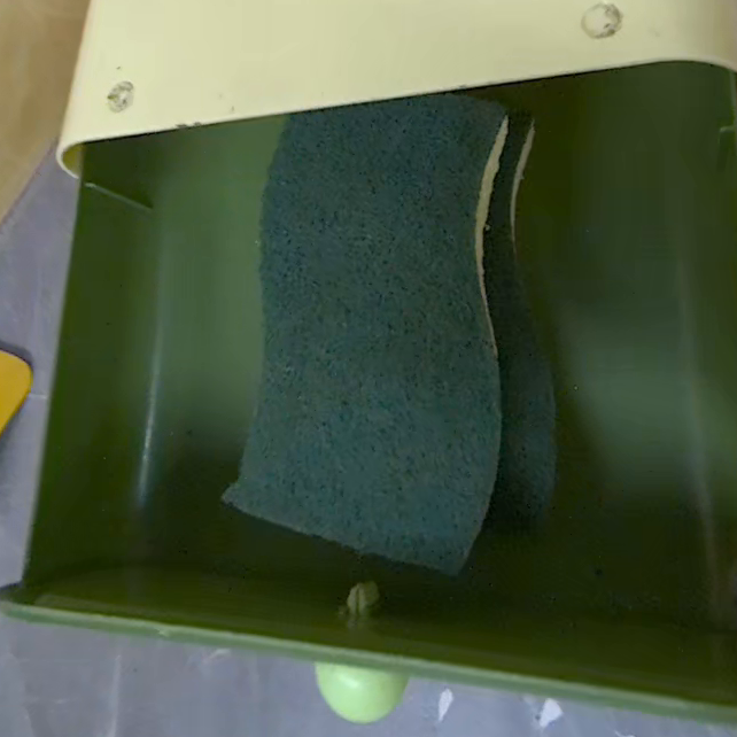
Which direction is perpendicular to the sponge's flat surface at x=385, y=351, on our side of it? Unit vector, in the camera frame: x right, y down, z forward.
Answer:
x=-0.30, y=-0.13, z=-0.95
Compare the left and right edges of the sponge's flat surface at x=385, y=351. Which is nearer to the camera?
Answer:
Right.
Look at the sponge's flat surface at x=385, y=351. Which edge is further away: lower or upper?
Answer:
Upper.
